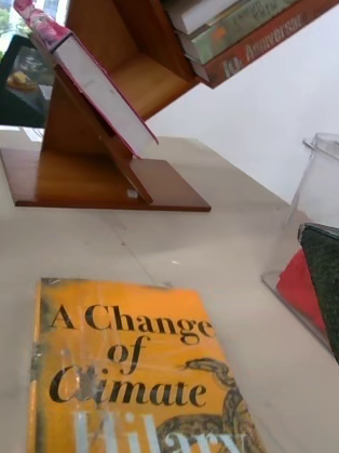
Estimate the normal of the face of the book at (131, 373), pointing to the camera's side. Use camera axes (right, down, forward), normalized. [0.26, -0.83, -0.49]
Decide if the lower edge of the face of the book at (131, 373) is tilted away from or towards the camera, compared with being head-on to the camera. towards
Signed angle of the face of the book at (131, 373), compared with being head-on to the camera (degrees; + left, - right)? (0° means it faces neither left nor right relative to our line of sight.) -16
